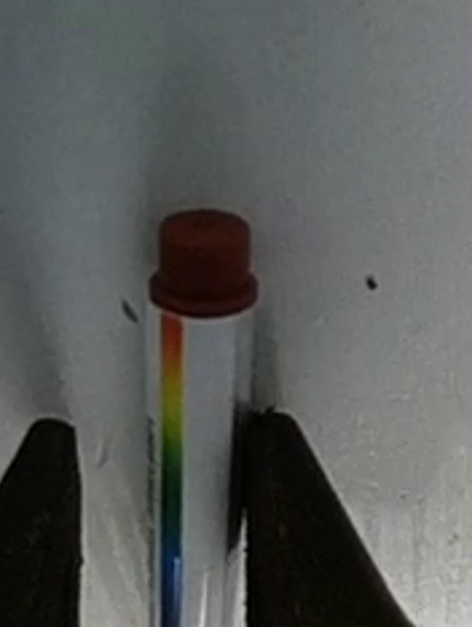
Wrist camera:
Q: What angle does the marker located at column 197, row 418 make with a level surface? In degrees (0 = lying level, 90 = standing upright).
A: 0°.
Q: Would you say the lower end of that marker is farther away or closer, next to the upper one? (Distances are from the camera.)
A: Farther away.
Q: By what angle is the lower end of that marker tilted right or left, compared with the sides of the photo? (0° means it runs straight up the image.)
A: 0°.
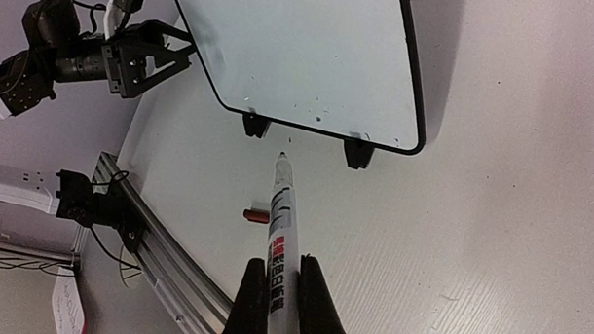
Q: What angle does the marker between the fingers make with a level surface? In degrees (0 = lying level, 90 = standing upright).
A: 34°.
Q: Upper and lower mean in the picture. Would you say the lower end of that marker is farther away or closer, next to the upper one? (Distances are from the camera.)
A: Closer.
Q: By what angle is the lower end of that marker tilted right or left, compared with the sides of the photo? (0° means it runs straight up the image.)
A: 0°.
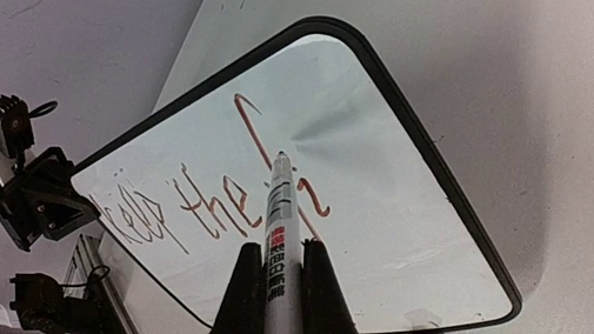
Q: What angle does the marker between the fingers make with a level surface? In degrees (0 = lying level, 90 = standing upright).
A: 32°.
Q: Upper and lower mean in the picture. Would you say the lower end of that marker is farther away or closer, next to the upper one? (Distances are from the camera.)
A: Closer.
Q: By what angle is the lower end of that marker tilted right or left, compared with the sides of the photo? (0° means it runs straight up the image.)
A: 0°.
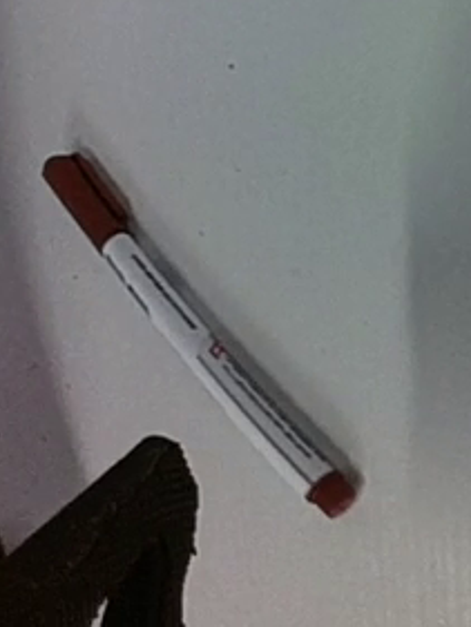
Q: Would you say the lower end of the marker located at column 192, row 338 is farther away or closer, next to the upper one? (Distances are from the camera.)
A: Closer.
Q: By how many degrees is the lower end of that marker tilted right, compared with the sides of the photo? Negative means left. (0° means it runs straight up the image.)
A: 39
